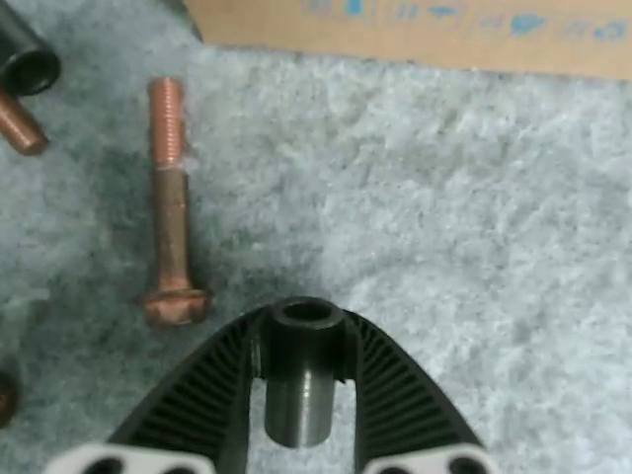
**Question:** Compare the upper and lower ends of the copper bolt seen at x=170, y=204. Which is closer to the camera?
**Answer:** lower

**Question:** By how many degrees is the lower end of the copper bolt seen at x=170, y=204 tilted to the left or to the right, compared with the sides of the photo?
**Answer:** right by 2°

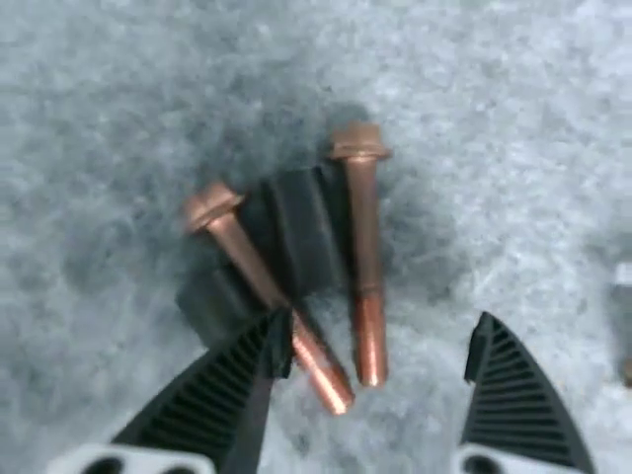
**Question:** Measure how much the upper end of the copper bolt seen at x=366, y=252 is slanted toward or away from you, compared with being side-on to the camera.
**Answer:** toward by 6°

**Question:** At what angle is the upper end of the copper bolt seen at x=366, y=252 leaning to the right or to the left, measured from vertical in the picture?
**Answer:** left by 3°

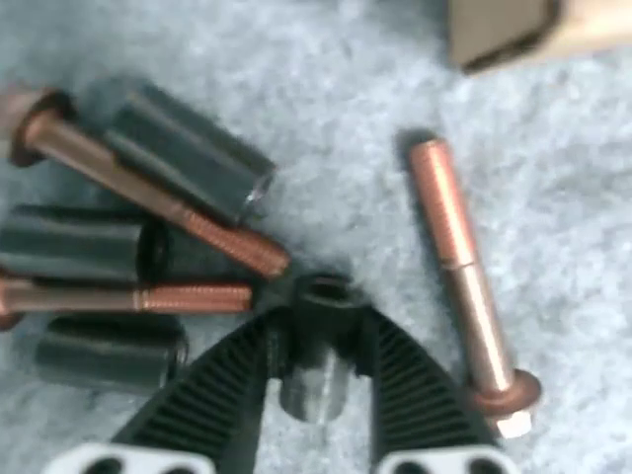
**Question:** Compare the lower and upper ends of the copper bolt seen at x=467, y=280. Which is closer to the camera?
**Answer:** upper

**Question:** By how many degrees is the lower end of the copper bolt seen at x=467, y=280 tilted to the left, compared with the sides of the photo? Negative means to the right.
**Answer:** -17

